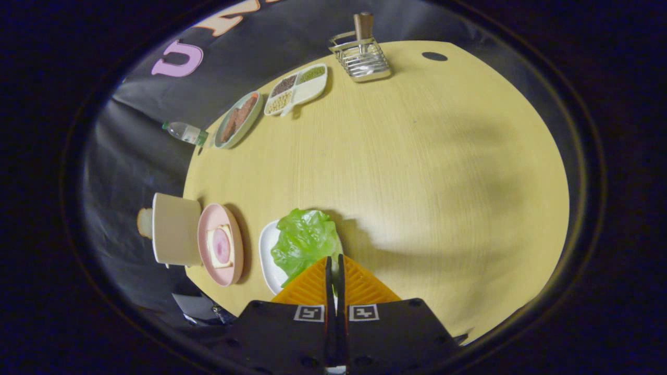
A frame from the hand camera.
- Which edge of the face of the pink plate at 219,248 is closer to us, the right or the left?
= right
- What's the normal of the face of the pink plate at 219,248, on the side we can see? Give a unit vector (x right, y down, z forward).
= [-0.42, -0.17, -0.89]
